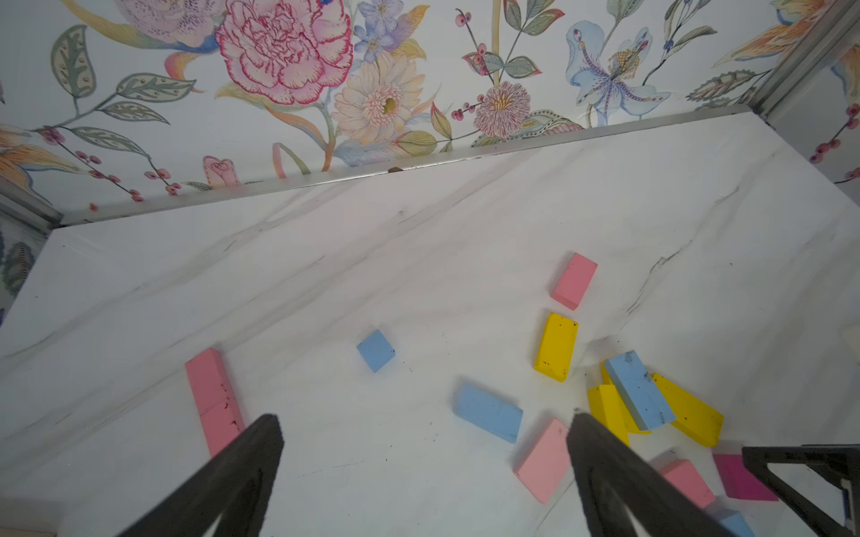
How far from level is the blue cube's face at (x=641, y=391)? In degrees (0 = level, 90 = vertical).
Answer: 1 degree
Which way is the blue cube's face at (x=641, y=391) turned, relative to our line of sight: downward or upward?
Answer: upward
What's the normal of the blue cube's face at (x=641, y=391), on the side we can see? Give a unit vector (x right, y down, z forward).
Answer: (-0.04, -0.50, -0.86)
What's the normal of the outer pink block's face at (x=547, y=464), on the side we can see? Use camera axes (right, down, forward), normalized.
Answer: (0.00, -0.47, -0.88)
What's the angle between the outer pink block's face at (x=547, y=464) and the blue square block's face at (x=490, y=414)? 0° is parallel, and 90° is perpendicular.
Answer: 2 degrees
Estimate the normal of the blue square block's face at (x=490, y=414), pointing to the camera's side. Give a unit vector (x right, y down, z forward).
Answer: (-0.03, -0.49, -0.87)
